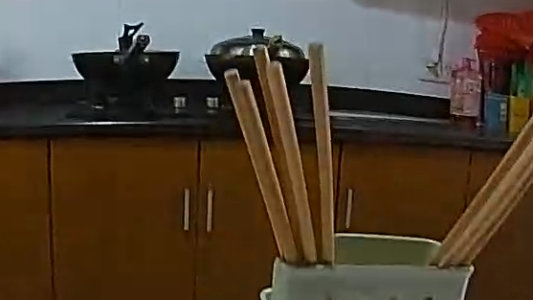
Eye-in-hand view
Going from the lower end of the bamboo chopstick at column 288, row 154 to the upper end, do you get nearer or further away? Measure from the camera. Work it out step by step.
Ends: upper column 264, row 45; lower column 308, row 264
Axis, lower to upper (right, down, forward): x=-0.18, y=-0.84, z=-0.51
Result: nearer
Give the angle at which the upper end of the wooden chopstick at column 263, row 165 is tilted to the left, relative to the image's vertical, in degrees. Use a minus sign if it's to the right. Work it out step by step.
Ends: upper column 232, row 68; lower column 291, row 263
Result: 17
